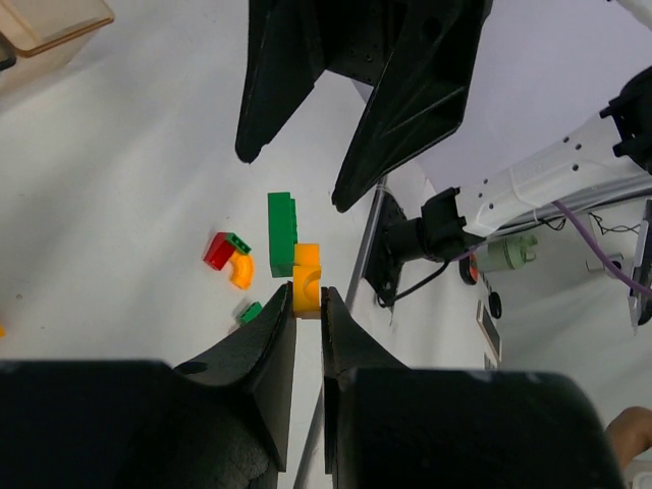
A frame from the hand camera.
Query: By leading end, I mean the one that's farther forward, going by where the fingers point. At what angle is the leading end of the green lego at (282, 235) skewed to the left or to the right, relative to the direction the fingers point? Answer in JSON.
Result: {"direction": "left", "degrees": 3}
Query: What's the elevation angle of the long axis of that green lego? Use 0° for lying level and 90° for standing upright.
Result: 1°
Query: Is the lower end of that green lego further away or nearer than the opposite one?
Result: nearer
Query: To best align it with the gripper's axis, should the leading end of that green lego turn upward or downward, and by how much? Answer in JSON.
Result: {"turn": "down", "degrees": 17}
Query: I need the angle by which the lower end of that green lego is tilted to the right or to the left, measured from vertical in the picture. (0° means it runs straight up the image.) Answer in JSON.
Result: {"direction": "none", "degrees": 0}
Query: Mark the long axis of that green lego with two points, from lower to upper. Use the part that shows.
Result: (282, 277) and (282, 192)
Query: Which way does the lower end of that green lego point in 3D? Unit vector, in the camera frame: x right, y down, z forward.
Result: (0.04, 0.92, -0.39)
